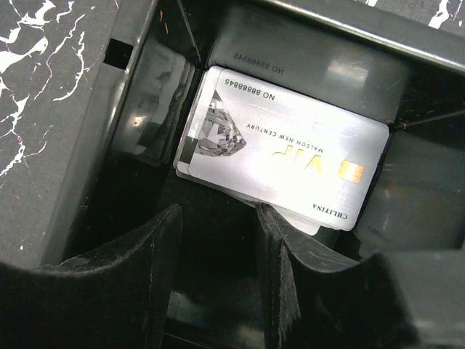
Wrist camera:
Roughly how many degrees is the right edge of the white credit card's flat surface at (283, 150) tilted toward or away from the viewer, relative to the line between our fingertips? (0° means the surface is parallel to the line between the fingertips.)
Toward by 2°

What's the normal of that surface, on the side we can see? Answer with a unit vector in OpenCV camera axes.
[0.00, 0.07, -1.00]

